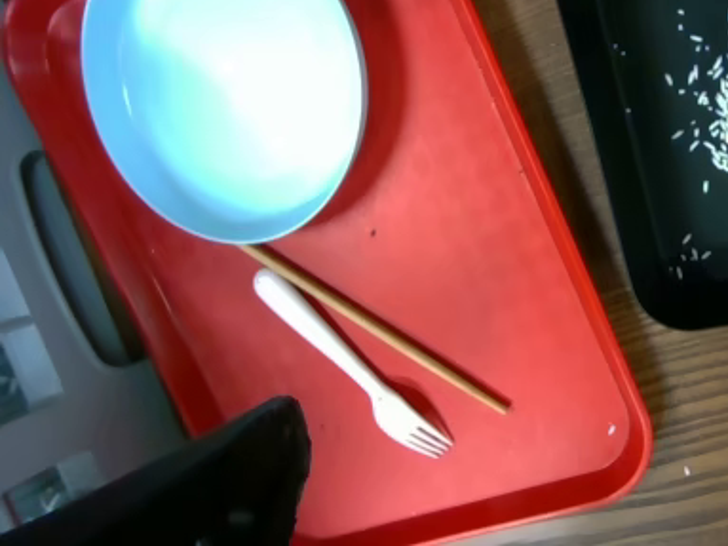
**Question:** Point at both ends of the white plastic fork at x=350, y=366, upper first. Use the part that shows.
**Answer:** x=259, y=271 and x=439, y=458

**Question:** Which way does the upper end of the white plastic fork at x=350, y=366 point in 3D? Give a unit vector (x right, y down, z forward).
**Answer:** [-0.66, -0.72, 0.20]

